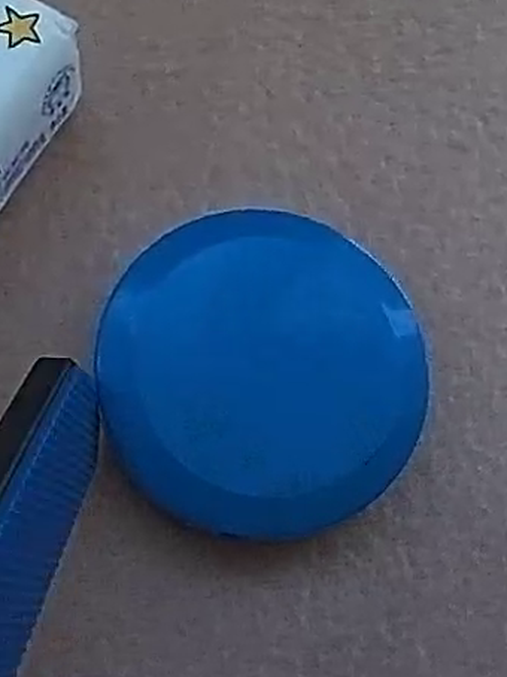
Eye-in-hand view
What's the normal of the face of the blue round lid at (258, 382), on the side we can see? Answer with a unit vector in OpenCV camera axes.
(0.14, -0.23, -0.96)

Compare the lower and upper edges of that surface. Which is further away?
the upper edge

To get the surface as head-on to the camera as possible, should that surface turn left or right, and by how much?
turn it left by 9 degrees

